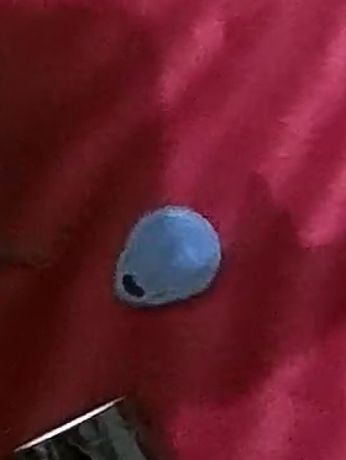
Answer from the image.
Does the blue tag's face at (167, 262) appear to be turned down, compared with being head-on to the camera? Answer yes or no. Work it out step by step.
Normal (right, down, forward): (0.16, -0.19, -0.97)
Result: no
